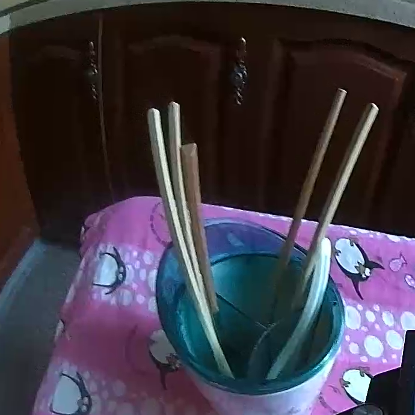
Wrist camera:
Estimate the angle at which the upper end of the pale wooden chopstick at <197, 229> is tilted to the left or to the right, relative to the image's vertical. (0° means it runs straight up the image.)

to the left by 9 deg

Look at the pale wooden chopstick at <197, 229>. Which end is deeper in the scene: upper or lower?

the lower end

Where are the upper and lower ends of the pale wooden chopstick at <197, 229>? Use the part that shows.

<188, 143> and <215, 315>

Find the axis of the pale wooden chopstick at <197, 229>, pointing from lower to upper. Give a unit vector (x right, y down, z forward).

[-0.15, -0.98, -0.16]

